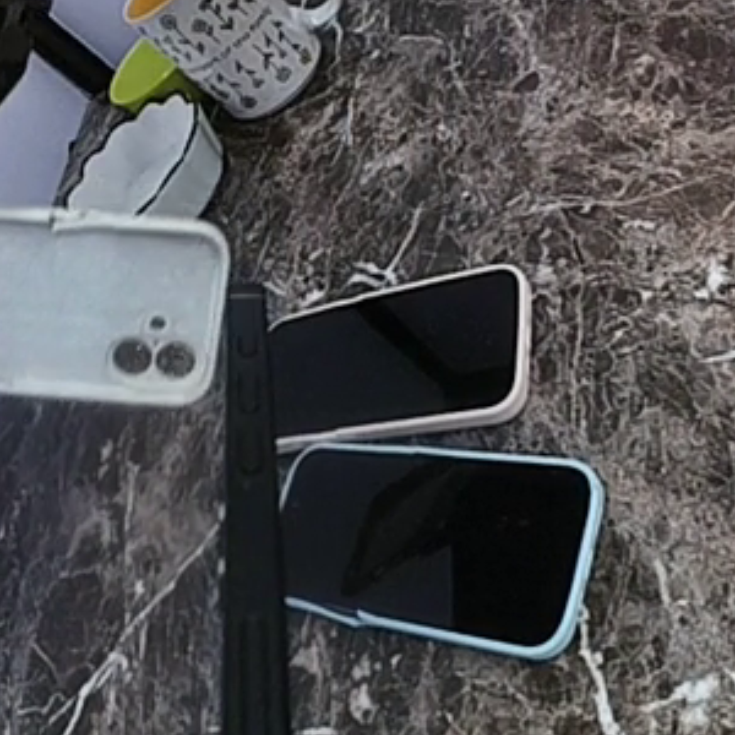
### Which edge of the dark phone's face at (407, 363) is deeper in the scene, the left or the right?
Left

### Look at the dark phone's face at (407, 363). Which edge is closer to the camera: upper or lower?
Lower

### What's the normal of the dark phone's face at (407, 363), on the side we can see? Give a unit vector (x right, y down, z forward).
(-0.52, -0.47, -0.71)

